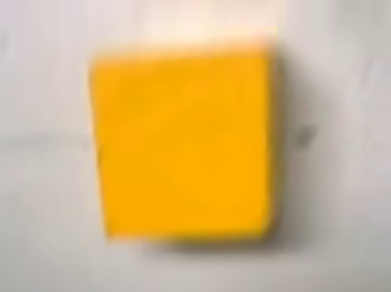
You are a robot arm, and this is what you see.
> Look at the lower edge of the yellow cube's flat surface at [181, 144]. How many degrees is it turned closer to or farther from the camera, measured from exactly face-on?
6° farther
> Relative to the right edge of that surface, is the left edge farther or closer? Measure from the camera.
Farther
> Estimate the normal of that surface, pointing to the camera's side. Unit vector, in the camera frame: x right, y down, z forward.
[-0.19, 0.11, -0.98]
